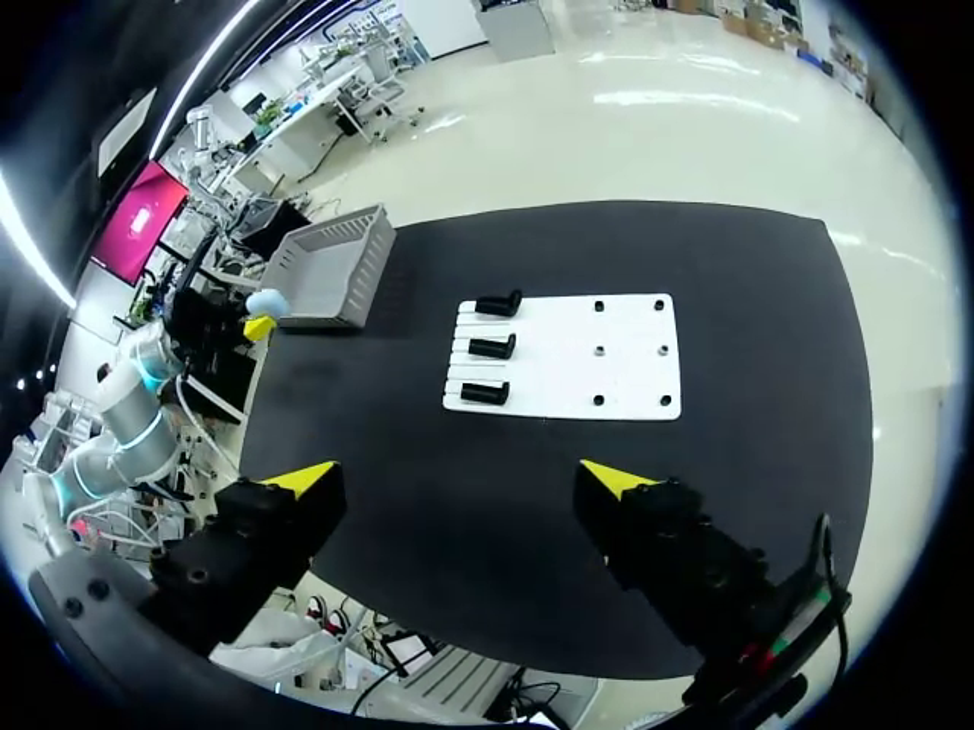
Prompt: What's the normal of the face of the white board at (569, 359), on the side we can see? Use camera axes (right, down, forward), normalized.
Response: (-0.33, -0.32, -0.89)

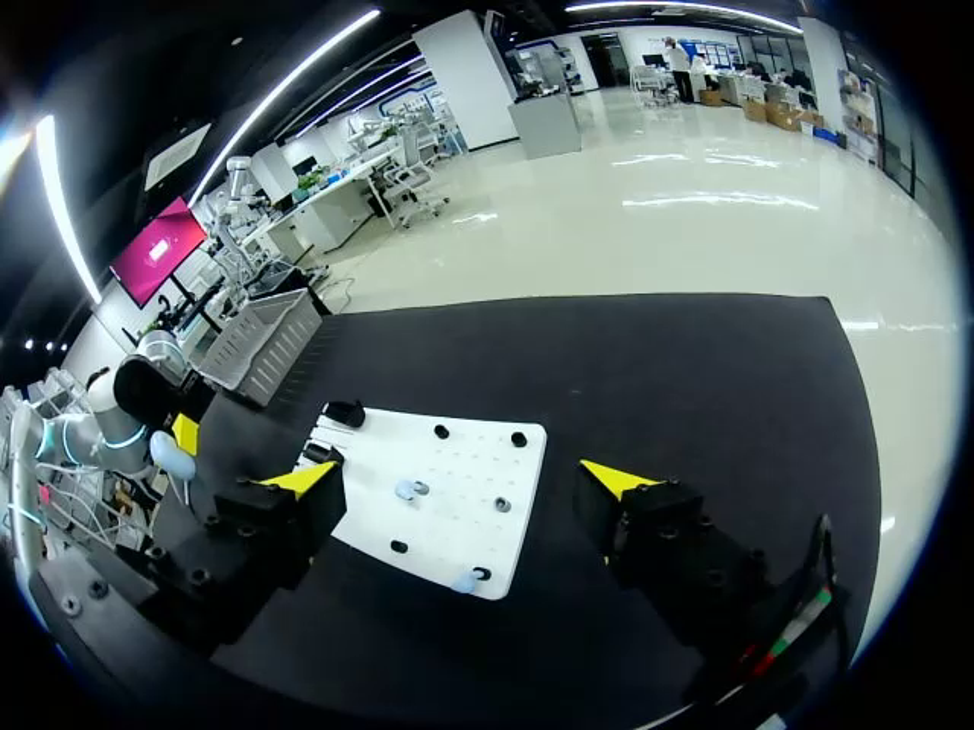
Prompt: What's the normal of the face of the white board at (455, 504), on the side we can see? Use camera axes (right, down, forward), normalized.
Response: (-0.32, -0.61, -0.72)

